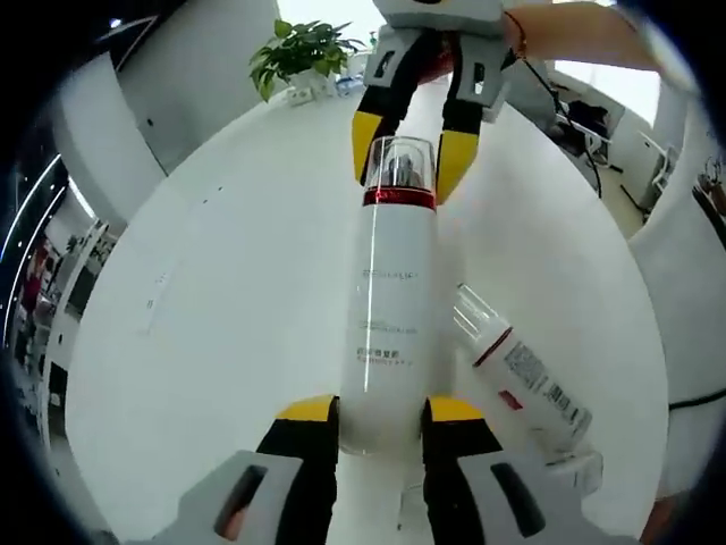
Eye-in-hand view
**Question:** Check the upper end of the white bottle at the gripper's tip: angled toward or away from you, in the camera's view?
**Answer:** away from me

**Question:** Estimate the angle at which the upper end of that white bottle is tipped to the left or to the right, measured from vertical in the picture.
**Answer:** to the right by 3 deg

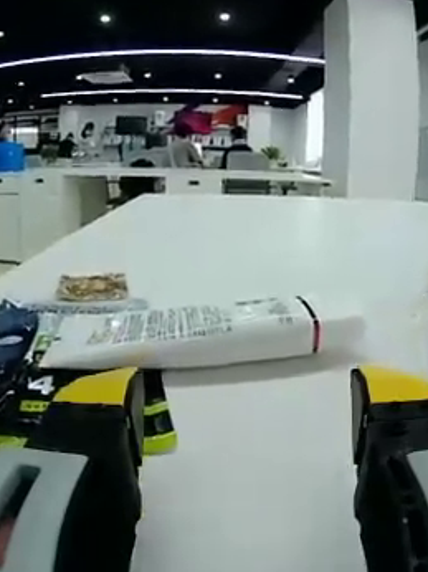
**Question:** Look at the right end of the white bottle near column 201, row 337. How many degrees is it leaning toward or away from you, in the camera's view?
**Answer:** toward me by 4 deg

